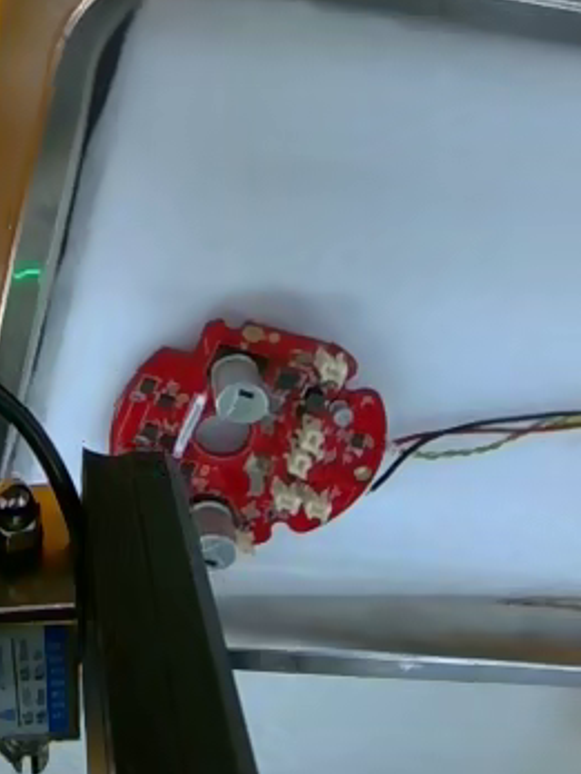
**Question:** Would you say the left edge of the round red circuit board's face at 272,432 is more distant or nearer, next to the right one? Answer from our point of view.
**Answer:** Nearer.

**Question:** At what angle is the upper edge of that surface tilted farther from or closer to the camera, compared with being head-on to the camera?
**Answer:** Closer by 42 deg.

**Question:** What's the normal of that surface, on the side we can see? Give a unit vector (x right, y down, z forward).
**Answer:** x=0.14, y=0.63, z=-0.76

